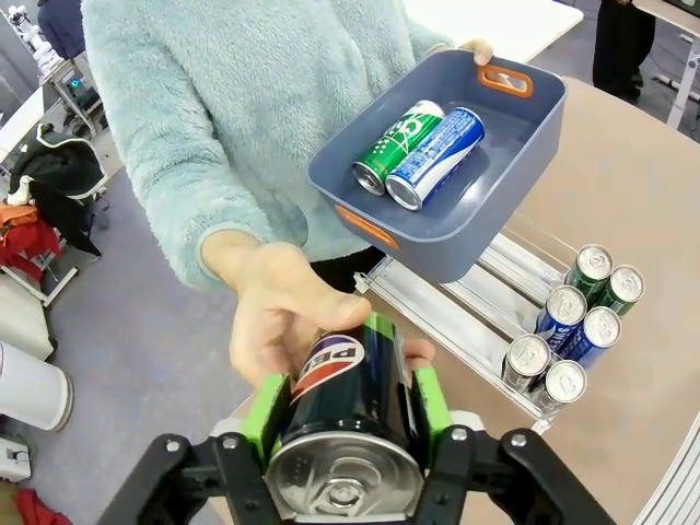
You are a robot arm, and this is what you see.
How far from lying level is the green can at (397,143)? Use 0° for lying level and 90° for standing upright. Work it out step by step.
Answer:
Ends: upper (436,103); lower (359,183)
Axis, lower to upper (right, down, forward): (0.65, -0.74, 0.16)
Up: (-0.25, -0.49, -0.84)
Result: 4°.
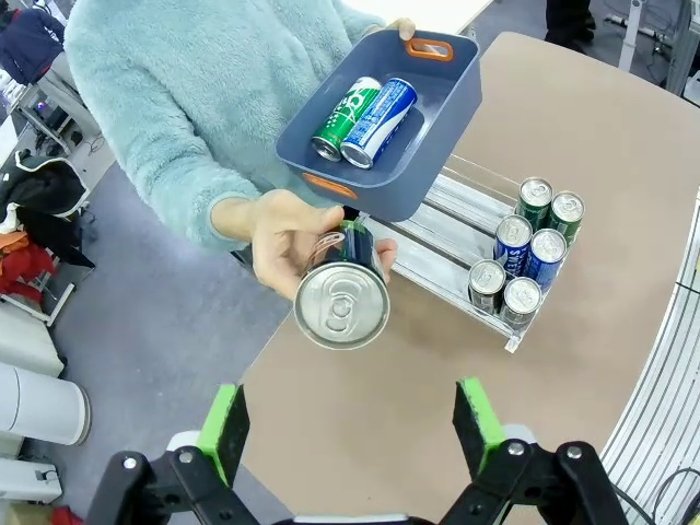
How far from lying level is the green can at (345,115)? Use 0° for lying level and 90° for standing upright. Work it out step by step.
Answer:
Ends: lower (318,154); upper (373,78)
Axis, upper to lower (right, down, forward): (-0.52, 0.84, -0.14)
Up: (-0.29, -0.39, -0.87)
Result: 3°.
